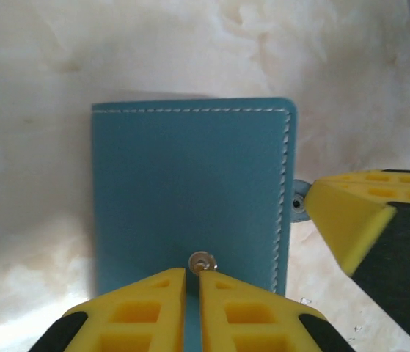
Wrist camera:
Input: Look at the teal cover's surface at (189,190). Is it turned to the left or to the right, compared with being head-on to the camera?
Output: Left
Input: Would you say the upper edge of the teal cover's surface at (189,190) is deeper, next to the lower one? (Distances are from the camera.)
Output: Nope
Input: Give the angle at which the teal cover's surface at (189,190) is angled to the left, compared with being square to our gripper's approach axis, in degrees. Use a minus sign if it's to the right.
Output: 23
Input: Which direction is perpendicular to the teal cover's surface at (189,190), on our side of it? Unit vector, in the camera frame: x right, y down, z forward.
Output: [-0.34, 0.11, -0.93]
